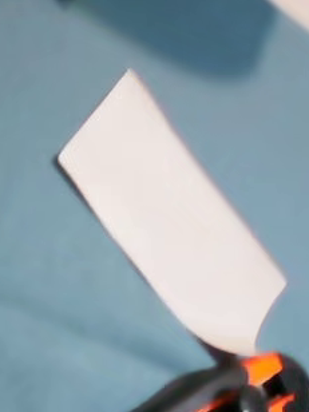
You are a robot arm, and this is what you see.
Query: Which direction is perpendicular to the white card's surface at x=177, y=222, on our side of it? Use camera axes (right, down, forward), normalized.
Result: [0.75, -0.37, -0.55]
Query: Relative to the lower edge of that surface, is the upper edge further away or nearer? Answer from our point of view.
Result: Further away
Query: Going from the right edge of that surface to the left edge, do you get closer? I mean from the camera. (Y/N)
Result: Y
